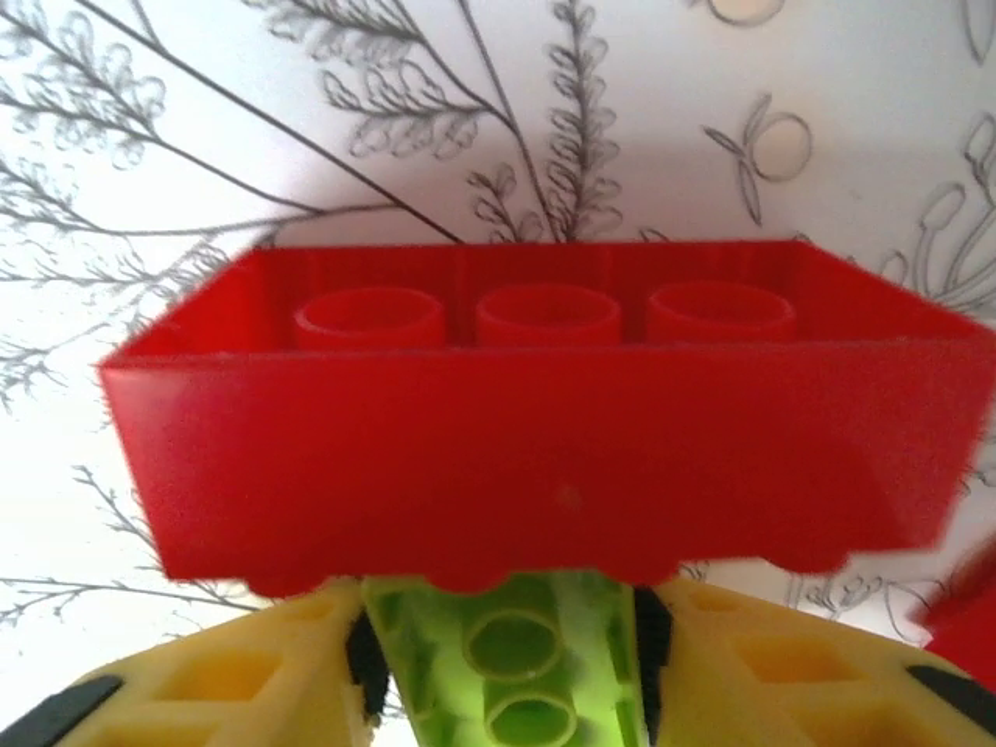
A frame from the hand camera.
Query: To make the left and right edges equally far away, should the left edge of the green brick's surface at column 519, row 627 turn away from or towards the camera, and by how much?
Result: Turn it 3 degrees away from the camera
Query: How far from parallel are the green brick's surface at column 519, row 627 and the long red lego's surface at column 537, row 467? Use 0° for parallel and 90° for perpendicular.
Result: 4 degrees
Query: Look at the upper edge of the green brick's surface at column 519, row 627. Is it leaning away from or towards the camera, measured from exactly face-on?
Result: Towards the camera
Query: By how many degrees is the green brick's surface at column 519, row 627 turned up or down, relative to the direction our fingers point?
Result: 1 degree down
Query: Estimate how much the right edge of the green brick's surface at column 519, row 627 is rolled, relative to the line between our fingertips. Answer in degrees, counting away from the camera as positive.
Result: 0
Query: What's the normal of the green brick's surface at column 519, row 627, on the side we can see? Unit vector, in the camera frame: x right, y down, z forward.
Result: [0.01, 0.44, -0.90]
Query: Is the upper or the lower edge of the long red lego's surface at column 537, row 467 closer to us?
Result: The upper edge
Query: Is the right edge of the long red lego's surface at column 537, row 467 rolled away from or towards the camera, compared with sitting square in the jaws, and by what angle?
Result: 3 degrees away from the camera
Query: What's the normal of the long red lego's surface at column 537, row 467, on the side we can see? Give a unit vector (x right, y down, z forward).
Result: [0.05, 0.39, -0.92]
